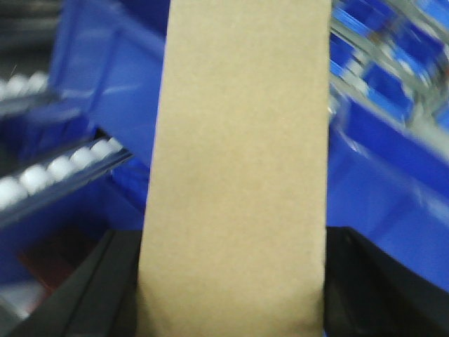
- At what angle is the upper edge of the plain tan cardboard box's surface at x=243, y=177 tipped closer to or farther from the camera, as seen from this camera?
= farther by 6 degrees
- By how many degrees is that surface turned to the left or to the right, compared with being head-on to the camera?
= 0 degrees
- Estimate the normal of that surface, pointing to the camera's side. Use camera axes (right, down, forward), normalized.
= (-0.06, -0.14, -0.99)
